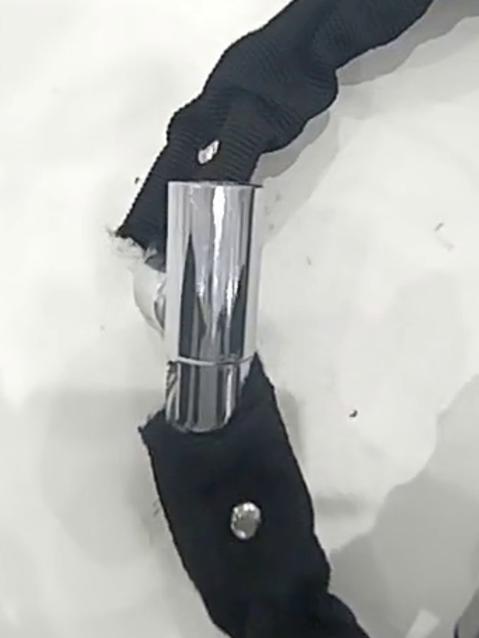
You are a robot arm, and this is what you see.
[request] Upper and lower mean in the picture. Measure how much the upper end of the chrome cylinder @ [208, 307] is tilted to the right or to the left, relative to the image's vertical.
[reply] To the right by 4 deg
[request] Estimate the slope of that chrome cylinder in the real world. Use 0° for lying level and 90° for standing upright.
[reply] 26 deg
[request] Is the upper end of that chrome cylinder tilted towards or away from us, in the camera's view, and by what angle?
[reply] Towards us by 15 deg
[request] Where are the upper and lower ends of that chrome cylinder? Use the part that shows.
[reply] [217, 182] and [199, 432]
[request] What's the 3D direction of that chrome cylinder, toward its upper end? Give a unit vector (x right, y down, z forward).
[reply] [0.08, -0.96, -0.26]
